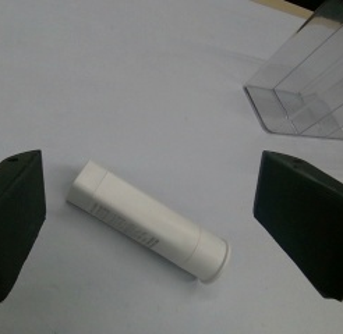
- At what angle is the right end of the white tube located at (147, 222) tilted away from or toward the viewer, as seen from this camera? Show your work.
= Ends: right (224, 267); left (74, 179)
Axis, left to right (right, down, forward): [0.85, 0.51, 0.12]
Result: away from the viewer by 9°
